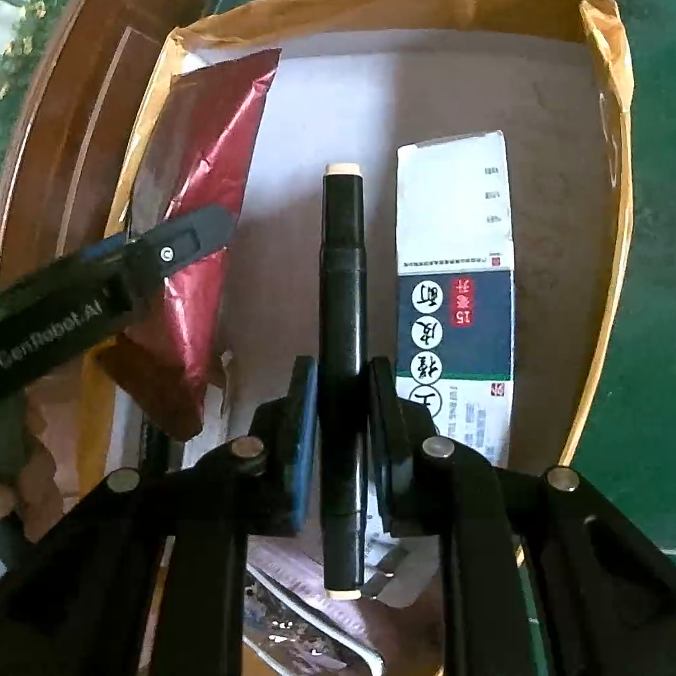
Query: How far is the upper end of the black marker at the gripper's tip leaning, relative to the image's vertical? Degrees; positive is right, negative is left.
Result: 0
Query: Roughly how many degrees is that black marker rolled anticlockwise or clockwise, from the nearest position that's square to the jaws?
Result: 0°.
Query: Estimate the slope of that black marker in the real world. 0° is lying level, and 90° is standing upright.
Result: 5°.
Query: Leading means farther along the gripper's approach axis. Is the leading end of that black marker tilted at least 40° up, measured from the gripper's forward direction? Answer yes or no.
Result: Yes.
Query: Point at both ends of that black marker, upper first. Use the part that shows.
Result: (341, 163) and (343, 599)
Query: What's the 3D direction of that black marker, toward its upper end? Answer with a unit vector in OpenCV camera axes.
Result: (0.00, -1.00, 0.09)
